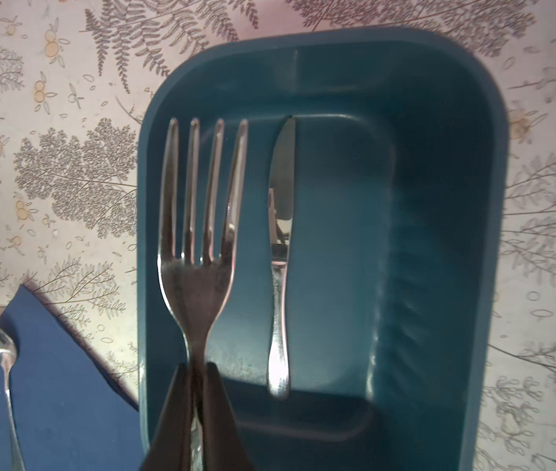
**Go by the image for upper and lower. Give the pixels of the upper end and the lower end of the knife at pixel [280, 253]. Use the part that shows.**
[281, 117] and [278, 398]

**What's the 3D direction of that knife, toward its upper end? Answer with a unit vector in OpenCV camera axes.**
[0.01, -0.99, -0.12]

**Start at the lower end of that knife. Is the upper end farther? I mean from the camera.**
no

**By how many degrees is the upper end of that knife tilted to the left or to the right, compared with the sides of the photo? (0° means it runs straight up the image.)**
1 degree right

